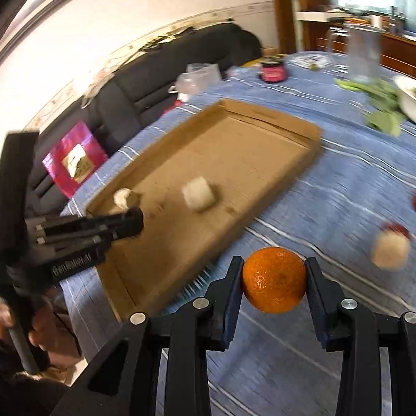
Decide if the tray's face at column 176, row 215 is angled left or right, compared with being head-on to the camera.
left
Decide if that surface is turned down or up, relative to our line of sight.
up
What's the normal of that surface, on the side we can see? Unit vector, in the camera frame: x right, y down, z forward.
[-0.35, -0.57, -0.74]
